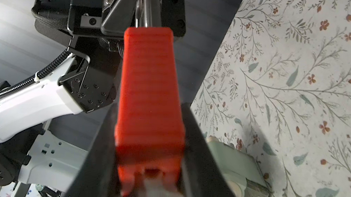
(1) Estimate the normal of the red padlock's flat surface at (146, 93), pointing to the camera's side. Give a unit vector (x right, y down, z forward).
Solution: x=0.10, y=-0.49, z=-0.87
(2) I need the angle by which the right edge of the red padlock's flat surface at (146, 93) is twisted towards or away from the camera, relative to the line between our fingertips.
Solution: Away from the camera by 1 deg
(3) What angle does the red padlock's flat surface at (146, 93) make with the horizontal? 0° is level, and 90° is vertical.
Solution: 69 deg
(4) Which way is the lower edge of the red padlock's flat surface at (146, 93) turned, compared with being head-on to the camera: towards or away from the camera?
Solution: Towards the camera
